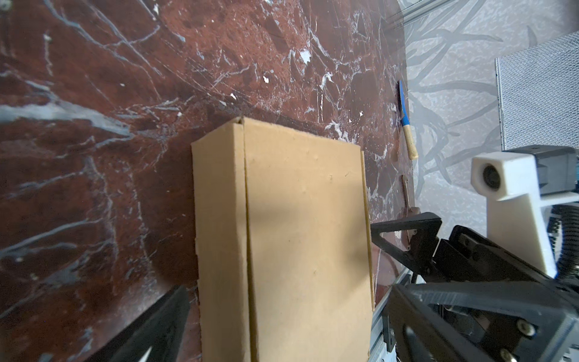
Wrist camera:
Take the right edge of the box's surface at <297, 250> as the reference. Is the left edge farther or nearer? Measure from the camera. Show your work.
Normal (right, down, forward): [0.75, -0.07, -0.65]
Result: nearer
